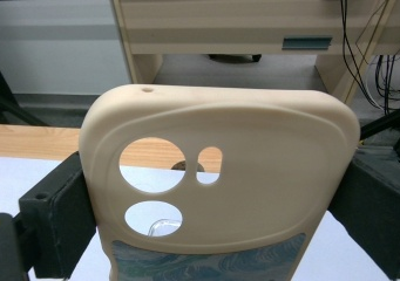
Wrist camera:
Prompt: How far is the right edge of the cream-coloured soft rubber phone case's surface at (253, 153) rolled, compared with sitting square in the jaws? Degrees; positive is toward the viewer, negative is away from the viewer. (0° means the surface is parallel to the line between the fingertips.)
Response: -3

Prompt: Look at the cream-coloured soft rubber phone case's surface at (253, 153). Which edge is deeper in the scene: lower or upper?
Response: lower

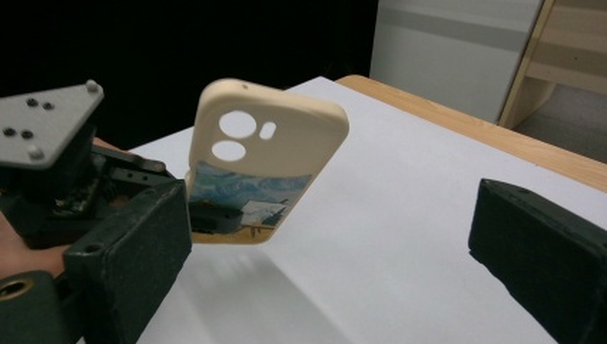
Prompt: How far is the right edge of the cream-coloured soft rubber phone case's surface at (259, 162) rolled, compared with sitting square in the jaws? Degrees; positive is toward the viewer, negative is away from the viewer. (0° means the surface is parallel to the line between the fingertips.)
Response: -7

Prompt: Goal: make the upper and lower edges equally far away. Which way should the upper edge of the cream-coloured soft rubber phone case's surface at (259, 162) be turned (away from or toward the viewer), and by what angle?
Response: turn it 52° away from the viewer

